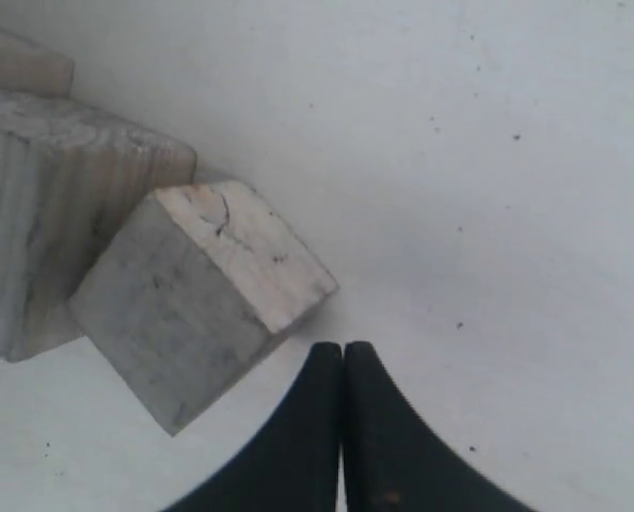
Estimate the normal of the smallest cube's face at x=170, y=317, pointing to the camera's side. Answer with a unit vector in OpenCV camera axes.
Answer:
x=-0.38, y=0.19, z=-0.90
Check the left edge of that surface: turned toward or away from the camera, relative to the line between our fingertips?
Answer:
Away
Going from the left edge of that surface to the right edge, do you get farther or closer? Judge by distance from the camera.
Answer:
Closer
